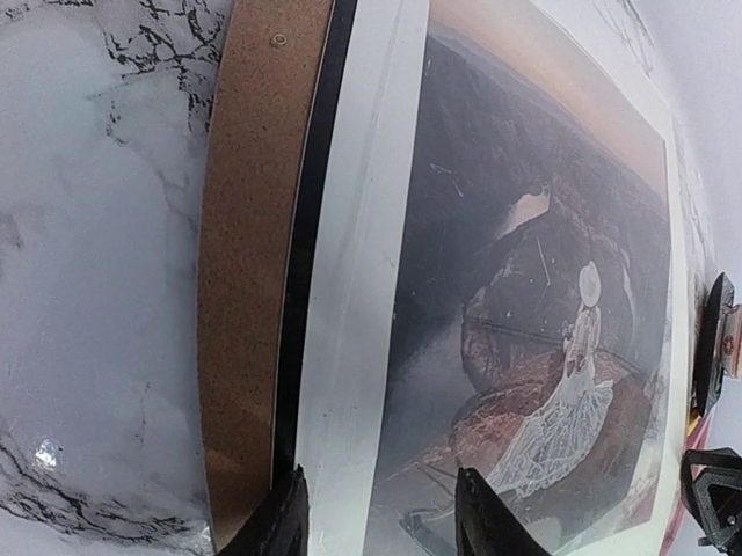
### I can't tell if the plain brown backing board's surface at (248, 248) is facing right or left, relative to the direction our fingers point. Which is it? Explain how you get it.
Normal (right, down, forward): x=0.50, y=0.04, z=-0.86
Fingers: x=0.02, y=-0.40, z=0.92
Result: Right

